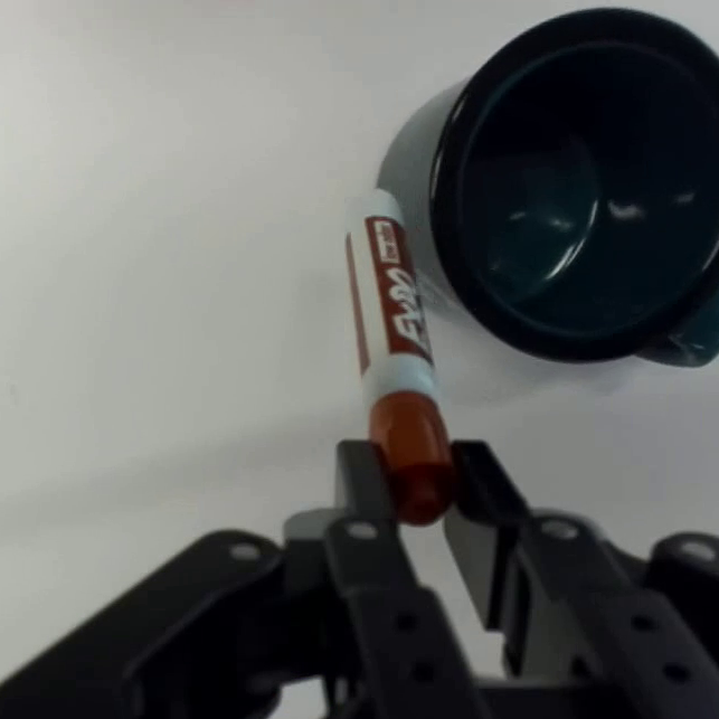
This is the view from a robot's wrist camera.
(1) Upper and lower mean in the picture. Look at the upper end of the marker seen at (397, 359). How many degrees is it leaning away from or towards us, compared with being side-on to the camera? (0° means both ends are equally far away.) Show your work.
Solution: Ends: upper (370, 191); lower (422, 524)
Axis, lower to upper (right, down, forward): x=-0.07, y=-0.65, z=0.76
Result: Away by 51 degrees
